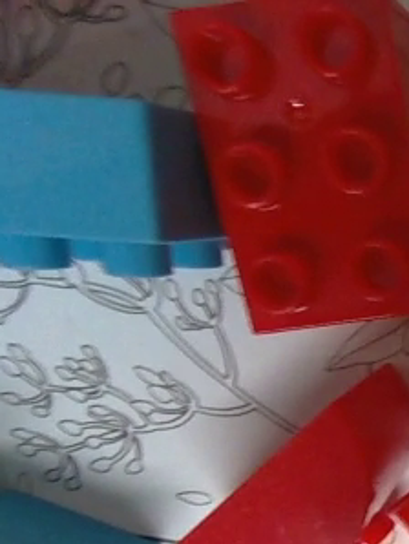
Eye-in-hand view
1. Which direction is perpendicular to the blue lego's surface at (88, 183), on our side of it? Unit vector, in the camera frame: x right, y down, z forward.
(-0.42, 0.11, -0.90)
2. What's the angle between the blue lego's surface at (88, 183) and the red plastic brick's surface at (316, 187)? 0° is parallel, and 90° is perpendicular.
3 deg
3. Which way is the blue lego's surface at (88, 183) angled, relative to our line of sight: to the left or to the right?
left
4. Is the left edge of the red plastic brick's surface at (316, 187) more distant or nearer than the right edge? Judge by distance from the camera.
more distant
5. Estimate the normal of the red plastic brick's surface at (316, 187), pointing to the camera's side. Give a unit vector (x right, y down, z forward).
(-0.39, 0.06, -0.92)
